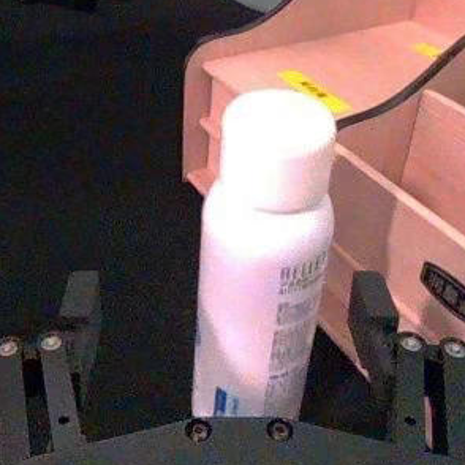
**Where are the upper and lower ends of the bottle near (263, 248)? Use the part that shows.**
(276, 90) and (249, 424)

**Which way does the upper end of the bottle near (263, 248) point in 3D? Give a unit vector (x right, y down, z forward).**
x=0.05, y=-0.81, z=-0.59

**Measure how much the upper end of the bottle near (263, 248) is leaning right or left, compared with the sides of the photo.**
right by 5 degrees

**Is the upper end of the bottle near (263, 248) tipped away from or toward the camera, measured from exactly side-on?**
toward the camera

